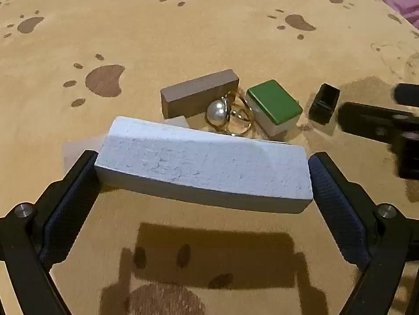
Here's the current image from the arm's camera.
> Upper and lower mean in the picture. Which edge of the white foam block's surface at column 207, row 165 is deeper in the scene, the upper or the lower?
the upper edge
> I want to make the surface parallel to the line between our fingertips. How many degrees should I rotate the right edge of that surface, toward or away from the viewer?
turn it 4 degrees toward the viewer
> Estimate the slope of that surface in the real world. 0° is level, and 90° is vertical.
2 degrees
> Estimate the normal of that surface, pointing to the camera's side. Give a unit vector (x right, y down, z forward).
(0.10, -0.52, -0.85)
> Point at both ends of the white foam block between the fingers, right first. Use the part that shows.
column 314, row 179 and column 98, row 148
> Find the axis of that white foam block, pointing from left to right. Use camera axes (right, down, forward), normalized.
(0.99, 0.15, 0.02)
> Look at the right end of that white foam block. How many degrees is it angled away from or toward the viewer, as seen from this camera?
1 degree away from the viewer
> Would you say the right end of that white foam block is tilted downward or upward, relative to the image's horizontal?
downward
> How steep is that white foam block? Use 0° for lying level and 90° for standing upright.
1 degree
